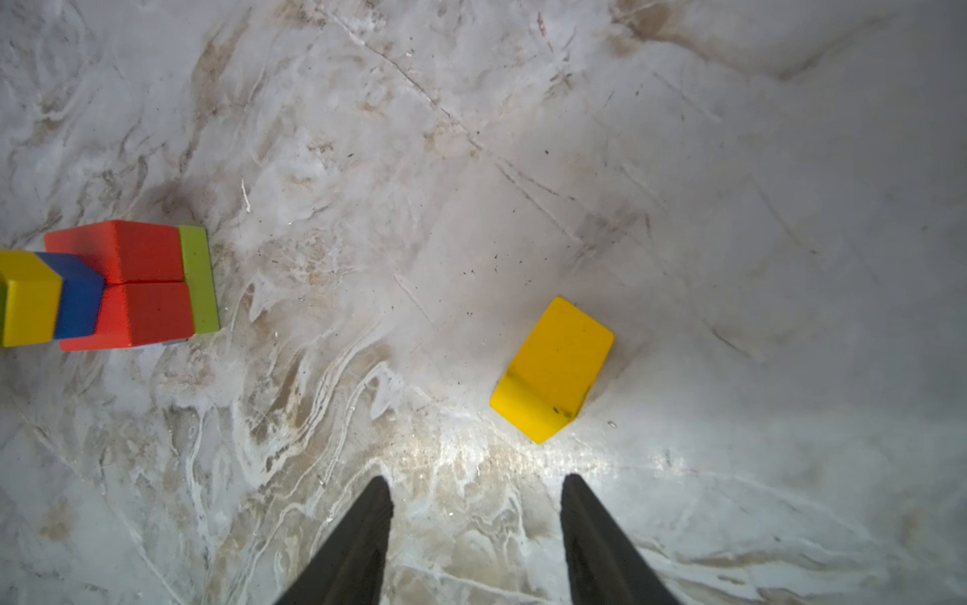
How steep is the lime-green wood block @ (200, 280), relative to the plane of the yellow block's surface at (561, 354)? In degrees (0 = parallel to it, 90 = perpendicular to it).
38 degrees.
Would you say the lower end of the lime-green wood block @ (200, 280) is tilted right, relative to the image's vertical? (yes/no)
Yes.
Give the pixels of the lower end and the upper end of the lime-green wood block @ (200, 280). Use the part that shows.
(209, 333) and (190, 225)
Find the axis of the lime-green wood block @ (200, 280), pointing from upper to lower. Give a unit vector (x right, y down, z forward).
x=0.13, y=0.99, z=0.07
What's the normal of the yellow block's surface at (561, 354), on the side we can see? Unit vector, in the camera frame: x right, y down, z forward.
x=0.09, y=-0.57, z=-0.82
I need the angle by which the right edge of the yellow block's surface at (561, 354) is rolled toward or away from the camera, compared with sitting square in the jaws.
Away from the camera by 4 degrees.
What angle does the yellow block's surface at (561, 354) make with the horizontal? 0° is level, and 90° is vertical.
44 degrees.
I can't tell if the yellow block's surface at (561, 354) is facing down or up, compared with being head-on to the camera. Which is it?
Up.
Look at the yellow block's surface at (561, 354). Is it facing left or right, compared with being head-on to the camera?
Right.
